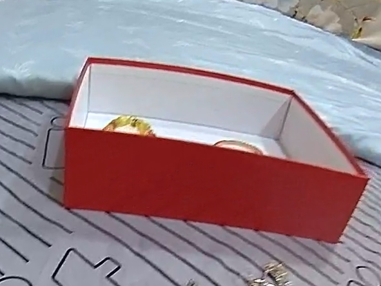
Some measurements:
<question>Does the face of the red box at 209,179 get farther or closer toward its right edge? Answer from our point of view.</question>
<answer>farther</answer>
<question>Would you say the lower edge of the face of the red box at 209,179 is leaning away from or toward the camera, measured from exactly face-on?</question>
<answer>away from the camera</answer>
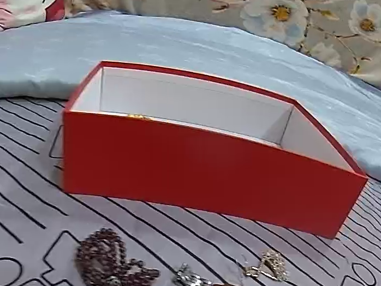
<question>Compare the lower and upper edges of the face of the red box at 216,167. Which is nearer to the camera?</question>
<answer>the upper edge</answer>
